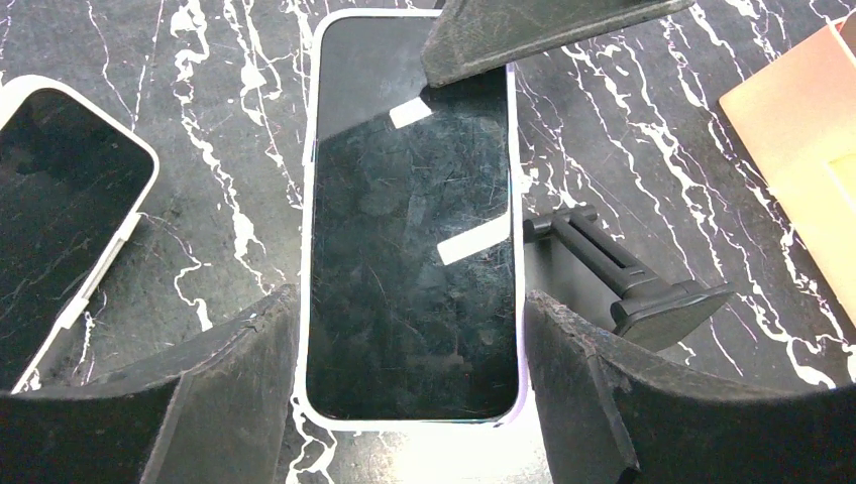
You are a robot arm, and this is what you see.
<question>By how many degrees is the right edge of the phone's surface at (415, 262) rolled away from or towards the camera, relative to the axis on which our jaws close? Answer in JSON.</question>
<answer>{"direction": "none", "degrees": 0}</answer>
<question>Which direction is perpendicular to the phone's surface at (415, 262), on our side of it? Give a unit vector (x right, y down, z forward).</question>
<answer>[0.02, -0.15, -0.99]</answer>
